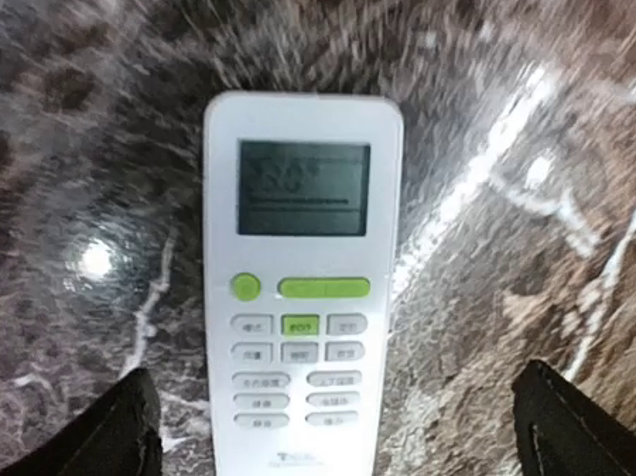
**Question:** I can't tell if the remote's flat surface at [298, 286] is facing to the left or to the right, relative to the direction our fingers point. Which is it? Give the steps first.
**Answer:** Normal (right, down, forward): (0.12, 0.24, -0.96)
Fingers: (0.02, -0.58, 0.81)
Result: right

